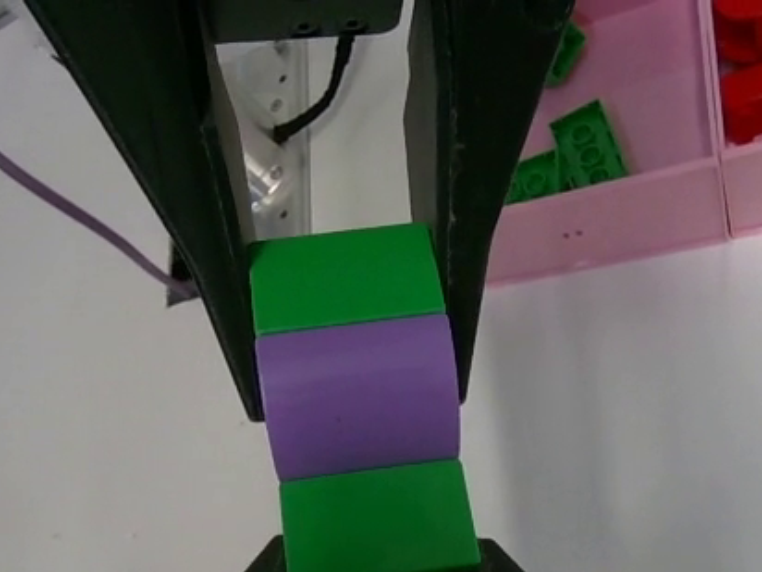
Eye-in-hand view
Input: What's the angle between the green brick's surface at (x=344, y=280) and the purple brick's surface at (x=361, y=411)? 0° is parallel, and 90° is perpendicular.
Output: 51°
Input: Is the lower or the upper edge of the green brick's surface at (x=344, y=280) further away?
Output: upper
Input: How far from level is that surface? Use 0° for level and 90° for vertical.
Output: 29°
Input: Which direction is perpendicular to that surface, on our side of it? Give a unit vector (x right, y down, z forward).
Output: [-0.02, -0.62, -0.79]
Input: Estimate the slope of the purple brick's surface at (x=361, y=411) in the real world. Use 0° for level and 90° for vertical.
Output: 51°
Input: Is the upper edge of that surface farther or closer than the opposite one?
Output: closer
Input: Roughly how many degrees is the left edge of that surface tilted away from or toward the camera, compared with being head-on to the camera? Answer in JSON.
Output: {"direction": "toward", "degrees": 5}
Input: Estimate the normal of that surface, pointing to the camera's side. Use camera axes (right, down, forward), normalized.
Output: [0.10, 0.22, -0.97]
